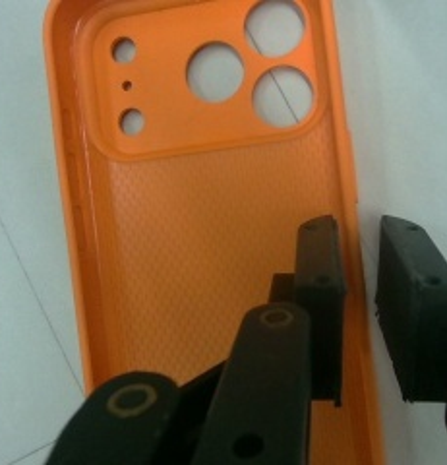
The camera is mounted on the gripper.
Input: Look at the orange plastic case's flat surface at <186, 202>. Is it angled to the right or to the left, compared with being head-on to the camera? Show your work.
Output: Normal (right, down, forward): (-0.29, 0.00, -0.96)
Result: Left
